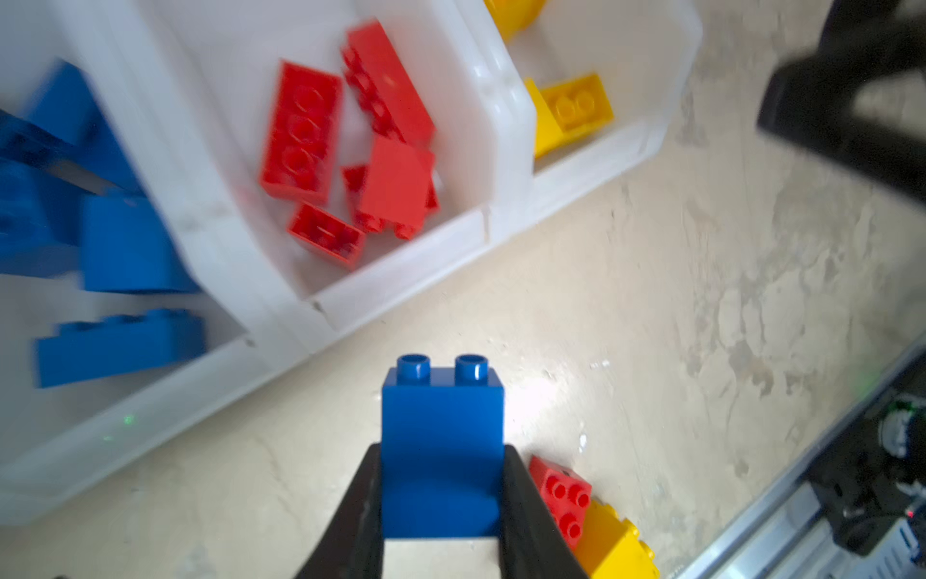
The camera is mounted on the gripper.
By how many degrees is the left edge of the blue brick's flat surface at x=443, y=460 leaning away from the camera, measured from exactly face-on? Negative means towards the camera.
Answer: -1
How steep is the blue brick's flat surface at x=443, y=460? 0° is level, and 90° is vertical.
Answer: 13°
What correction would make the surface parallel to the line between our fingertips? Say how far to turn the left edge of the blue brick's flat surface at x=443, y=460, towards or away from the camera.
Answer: turn it 1° away from the camera
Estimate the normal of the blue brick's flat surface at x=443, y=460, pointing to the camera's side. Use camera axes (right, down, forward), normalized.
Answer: (0.08, 0.06, -1.00)
